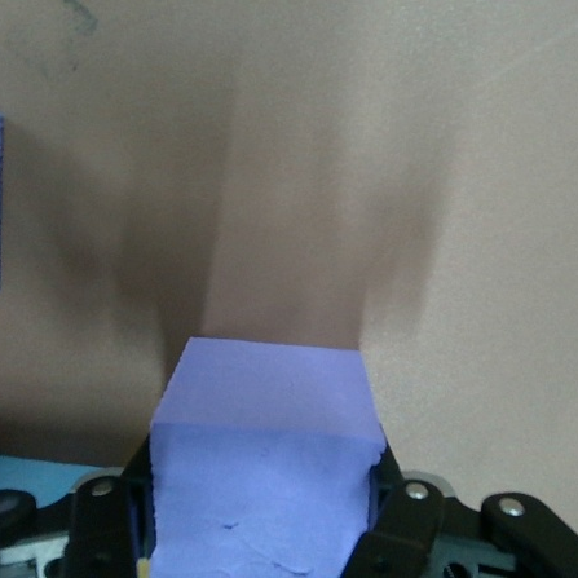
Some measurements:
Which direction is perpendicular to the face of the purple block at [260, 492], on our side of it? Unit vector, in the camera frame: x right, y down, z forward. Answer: x=0.04, y=0.23, z=-0.97
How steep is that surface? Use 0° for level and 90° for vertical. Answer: 6°
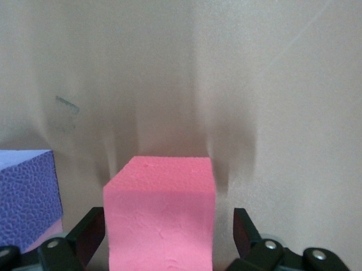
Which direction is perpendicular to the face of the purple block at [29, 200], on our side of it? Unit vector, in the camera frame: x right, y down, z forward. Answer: x=1.00, y=-0.01, z=-0.09
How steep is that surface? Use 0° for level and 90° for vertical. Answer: 89°
